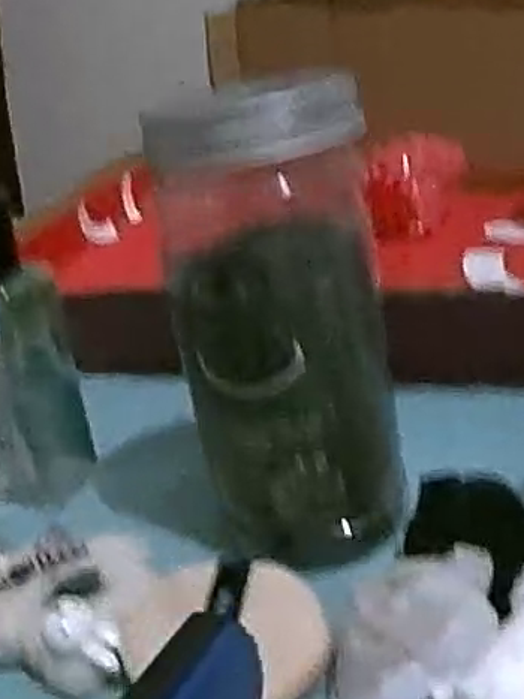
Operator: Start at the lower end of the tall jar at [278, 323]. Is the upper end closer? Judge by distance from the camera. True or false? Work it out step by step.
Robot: Ends: upper [251, 79]; lower [323, 565]
Axis, lower to upper (right, down, forward): (-0.16, -0.92, -0.36)
Result: True.
